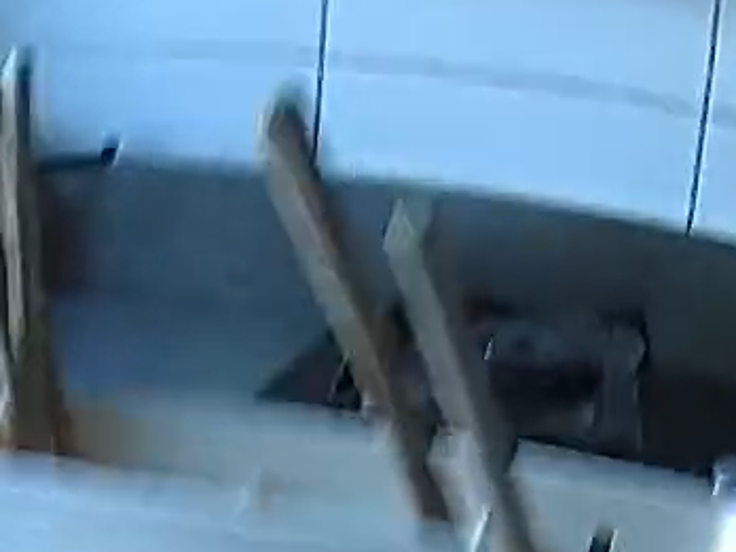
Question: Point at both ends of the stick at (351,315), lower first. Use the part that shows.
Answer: (436,530) and (260,105)

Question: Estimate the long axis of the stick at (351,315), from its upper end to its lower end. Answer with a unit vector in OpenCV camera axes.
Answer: x=0.35, y=0.91, z=0.23

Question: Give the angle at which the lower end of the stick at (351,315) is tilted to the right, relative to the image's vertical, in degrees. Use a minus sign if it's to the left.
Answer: 22

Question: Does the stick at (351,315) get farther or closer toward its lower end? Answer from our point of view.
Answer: farther

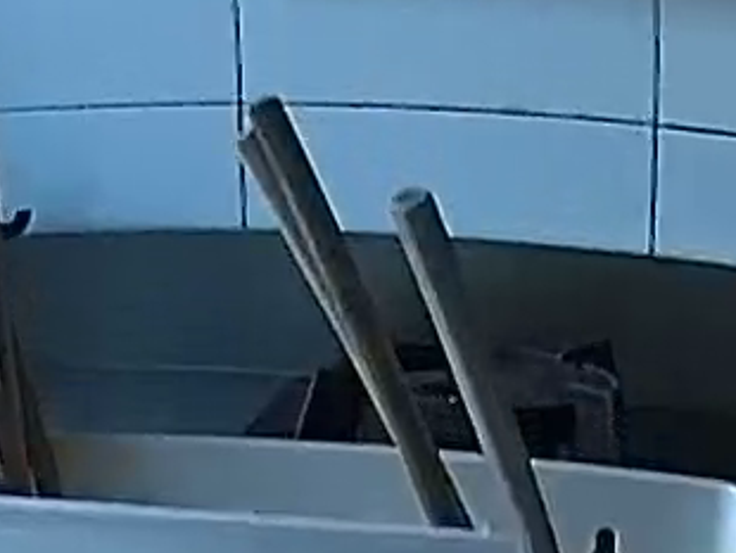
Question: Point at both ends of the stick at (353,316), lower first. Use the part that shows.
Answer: (452,534) and (247,104)

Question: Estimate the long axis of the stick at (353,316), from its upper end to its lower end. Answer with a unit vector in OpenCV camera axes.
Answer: x=0.40, y=0.91, z=0.14

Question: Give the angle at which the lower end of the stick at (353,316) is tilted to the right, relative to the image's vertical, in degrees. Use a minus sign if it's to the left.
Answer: 26

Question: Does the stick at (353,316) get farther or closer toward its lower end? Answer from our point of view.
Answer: farther

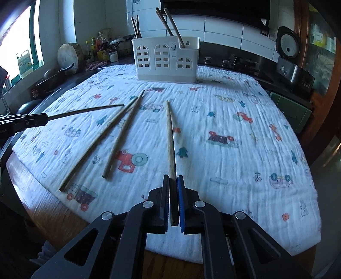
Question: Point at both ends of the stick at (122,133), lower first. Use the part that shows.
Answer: (103,178) and (144,90)

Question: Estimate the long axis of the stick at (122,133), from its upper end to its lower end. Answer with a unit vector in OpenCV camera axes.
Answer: x=-0.08, y=0.71, z=-0.70

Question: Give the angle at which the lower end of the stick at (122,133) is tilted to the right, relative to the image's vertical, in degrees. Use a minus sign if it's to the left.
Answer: -25

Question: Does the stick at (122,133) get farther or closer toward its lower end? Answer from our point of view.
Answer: closer

